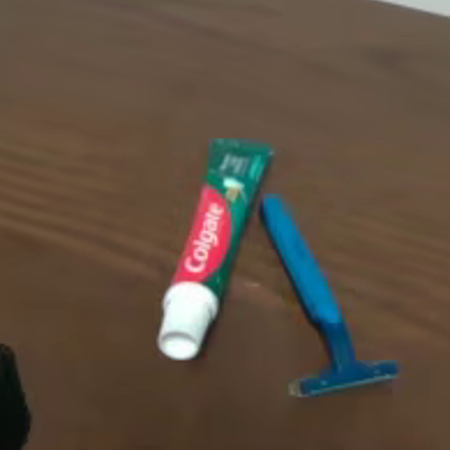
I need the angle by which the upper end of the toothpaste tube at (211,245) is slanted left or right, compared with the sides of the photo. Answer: 17 degrees right
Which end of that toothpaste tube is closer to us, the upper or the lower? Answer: Lower
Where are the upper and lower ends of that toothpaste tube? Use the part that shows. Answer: (243,138) and (177,359)
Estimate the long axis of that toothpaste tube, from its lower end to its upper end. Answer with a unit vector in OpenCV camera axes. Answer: x=0.17, y=-0.62, z=0.77
